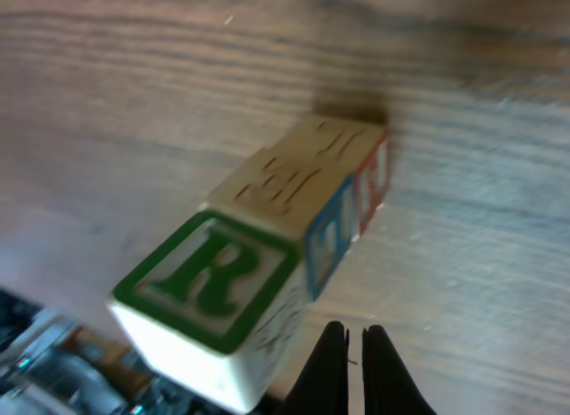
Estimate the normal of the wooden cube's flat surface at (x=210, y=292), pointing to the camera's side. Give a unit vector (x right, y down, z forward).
x=-0.06, y=-0.67, z=-0.74
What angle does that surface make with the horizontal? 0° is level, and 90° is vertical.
86°
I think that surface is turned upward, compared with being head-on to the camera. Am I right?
yes
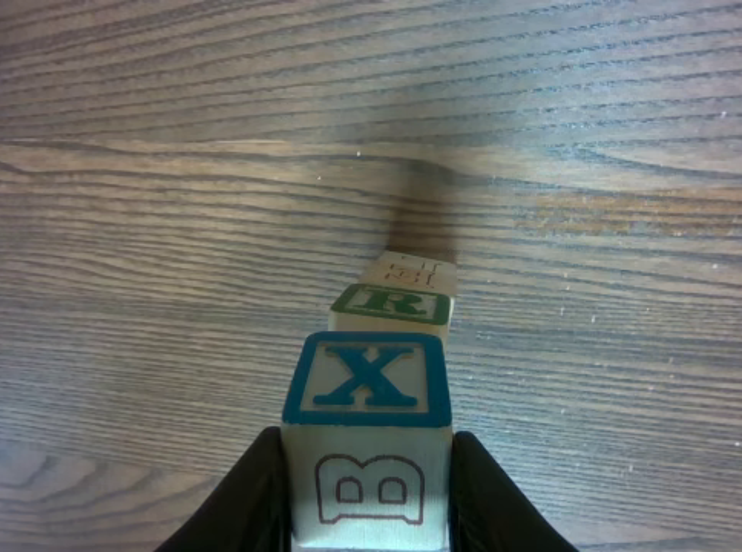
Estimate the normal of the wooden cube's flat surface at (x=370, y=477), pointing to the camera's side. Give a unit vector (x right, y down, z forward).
x=-0.06, y=0.28, z=-0.96
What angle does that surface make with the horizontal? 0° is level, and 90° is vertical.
8°
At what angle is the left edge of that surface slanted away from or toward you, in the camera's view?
5° away
